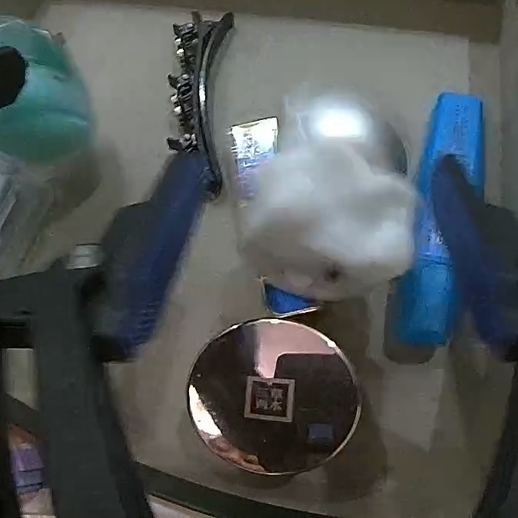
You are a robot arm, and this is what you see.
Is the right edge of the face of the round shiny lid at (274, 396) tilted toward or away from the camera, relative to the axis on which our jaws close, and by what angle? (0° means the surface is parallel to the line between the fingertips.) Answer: 6° toward
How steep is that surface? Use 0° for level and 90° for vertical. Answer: 1°
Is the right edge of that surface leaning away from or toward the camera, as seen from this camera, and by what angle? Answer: 10° toward
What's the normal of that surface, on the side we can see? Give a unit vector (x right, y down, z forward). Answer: [-0.20, -0.18, -0.96]
